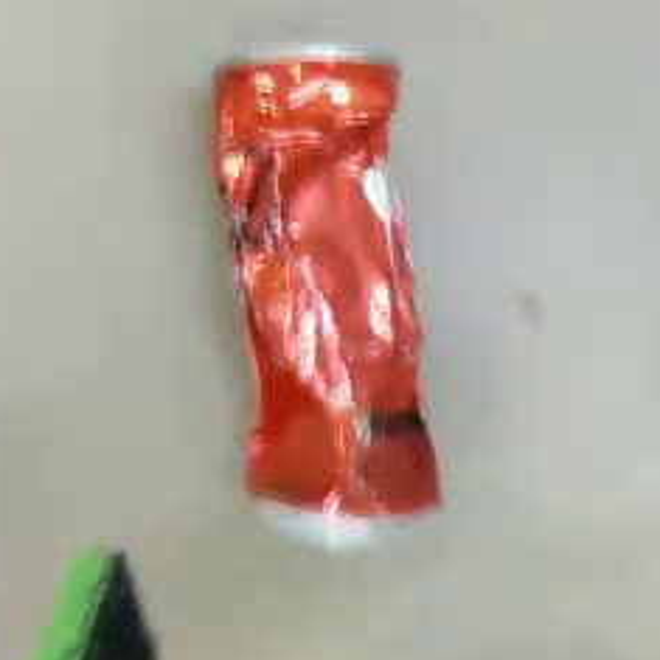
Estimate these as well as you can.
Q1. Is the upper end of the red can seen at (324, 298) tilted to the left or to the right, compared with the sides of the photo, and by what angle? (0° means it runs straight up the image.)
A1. Left by 8 degrees

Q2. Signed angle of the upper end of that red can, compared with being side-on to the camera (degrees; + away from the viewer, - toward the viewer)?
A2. -5

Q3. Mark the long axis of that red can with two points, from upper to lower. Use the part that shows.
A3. (290, 51) and (361, 544)

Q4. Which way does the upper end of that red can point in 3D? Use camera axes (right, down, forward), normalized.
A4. (-0.14, -0.98, -0.12)

